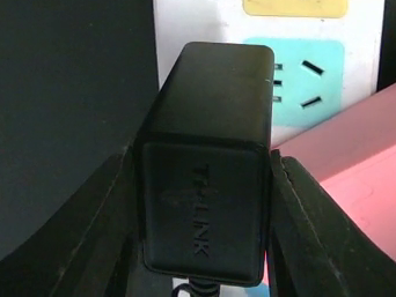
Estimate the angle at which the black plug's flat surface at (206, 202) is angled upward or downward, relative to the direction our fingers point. 8 deg up.
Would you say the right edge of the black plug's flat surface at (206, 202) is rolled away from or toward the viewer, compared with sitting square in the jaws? Toward.
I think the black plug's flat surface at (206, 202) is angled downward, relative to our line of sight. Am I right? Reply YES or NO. YES
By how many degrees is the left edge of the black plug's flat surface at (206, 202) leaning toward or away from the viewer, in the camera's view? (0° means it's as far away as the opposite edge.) 13 deg away.
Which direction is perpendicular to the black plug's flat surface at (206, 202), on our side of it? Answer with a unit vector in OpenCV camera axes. [-0.19, 0.54, -0.82]
